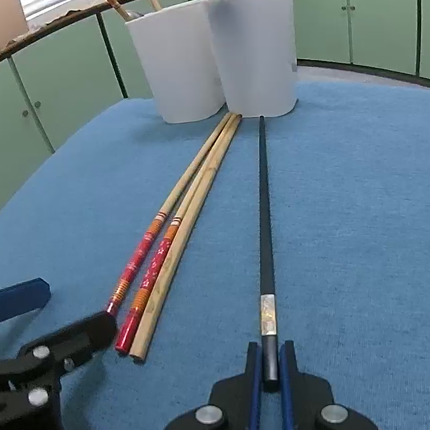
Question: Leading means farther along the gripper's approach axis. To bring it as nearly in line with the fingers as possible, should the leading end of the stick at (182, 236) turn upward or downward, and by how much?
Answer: Turn it downward by 37 degrees

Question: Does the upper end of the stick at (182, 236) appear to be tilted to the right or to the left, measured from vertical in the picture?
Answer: To the right

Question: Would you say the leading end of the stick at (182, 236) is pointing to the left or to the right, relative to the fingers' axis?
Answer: To the right

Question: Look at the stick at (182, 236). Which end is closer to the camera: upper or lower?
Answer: The lower end

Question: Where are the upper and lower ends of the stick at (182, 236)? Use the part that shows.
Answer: (239, 115) and (136, 361)

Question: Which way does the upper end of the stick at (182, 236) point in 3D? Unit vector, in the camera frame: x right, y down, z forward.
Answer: (0.24, -0.66, 0.71)

